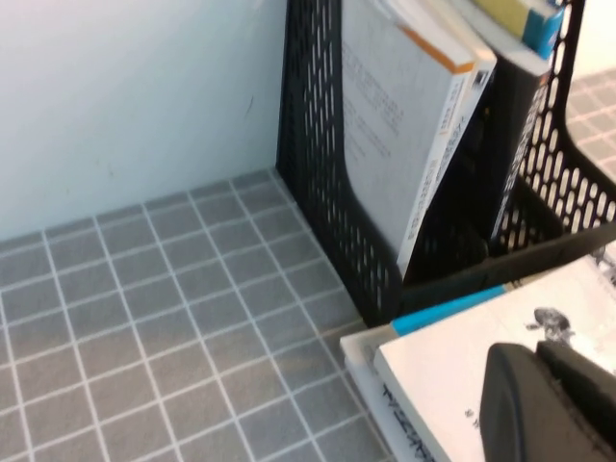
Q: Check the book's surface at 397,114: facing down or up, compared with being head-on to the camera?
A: down
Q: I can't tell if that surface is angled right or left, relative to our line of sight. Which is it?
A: left
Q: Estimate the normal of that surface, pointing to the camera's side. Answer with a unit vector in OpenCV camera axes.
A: x=-0.90, y=0.28, z=-0.34
